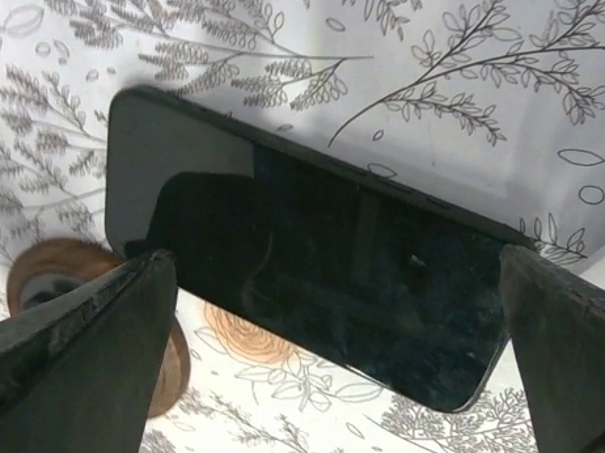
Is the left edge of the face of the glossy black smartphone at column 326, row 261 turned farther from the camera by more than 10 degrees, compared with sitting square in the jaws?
Yes.
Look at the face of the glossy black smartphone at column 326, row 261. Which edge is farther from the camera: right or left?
Left.
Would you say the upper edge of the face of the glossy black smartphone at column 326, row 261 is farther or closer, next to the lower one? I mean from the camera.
Closer.
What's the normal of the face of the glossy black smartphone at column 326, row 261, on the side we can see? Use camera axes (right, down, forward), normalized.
x=-0.42, y=0.42, z=-0.81
